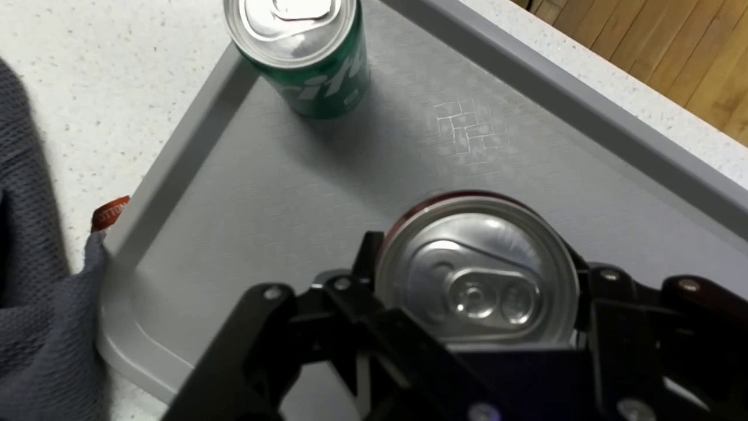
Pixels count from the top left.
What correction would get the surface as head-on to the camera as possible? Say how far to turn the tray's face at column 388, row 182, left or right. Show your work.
Normal (right, down, forward): x=0.01, y=0.03, z=-1.00
Result: Turn it 2° left.

